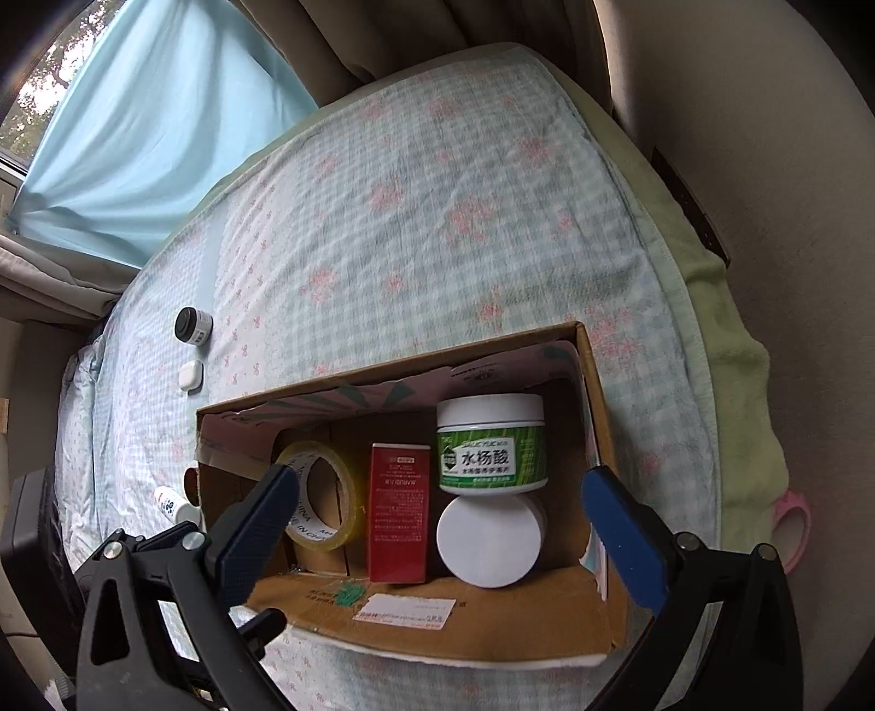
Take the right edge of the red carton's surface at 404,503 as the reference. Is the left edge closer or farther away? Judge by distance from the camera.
Closer
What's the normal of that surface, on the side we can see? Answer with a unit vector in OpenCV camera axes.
x=0.25, y=-0.24, z=-0.94
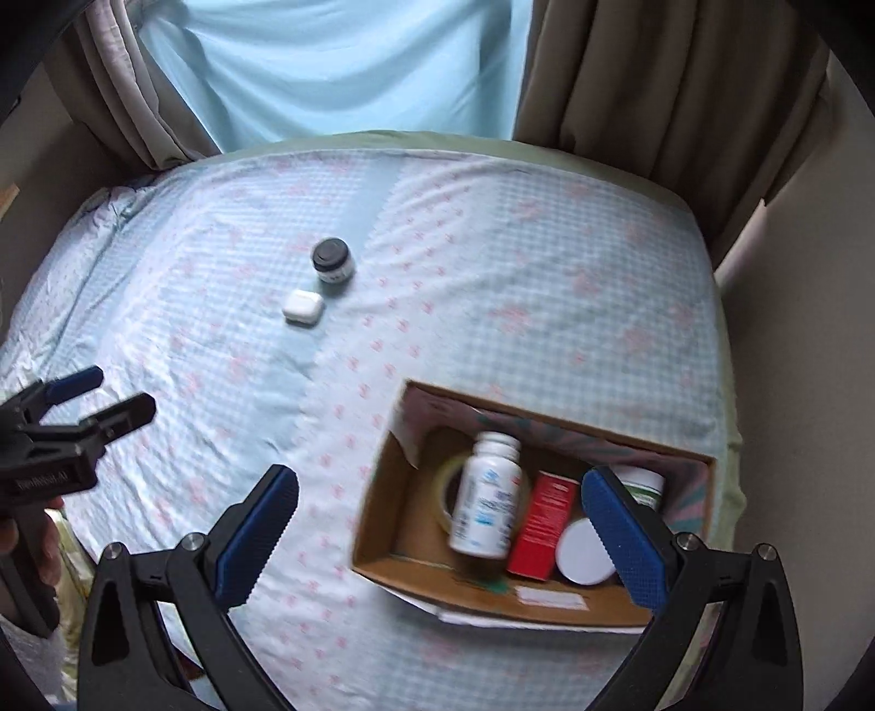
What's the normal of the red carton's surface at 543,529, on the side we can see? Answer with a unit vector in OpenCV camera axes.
x=-0.09, y=-0.38, z=-0.92
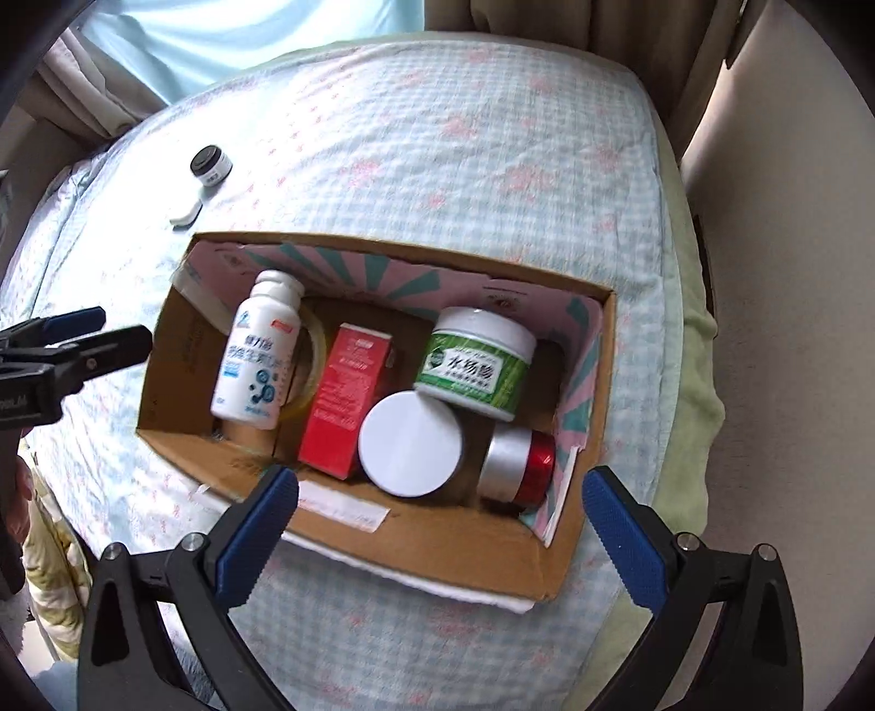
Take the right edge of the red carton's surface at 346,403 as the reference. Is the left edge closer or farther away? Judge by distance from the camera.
Farther away
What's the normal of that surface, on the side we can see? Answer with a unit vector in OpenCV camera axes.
x=-0.10, y=-0.21, z=-0.97
